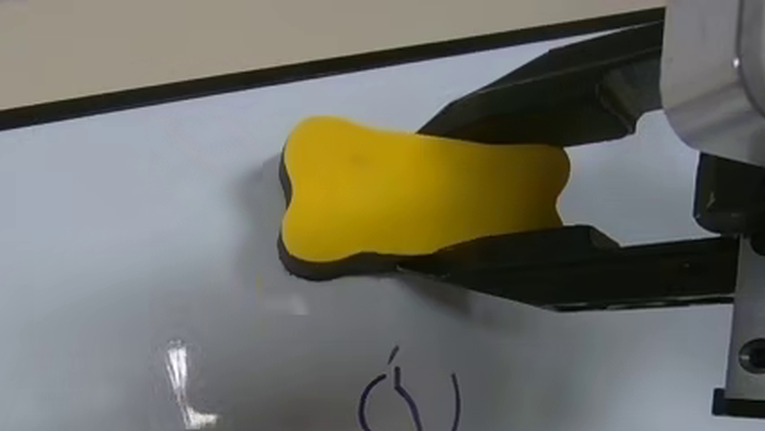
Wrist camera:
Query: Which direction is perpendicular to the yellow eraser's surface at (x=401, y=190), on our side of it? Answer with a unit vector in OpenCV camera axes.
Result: [0.30, -0.21, -0.93]
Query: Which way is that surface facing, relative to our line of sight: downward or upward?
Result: Up.
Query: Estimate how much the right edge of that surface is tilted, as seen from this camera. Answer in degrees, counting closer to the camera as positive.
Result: -19
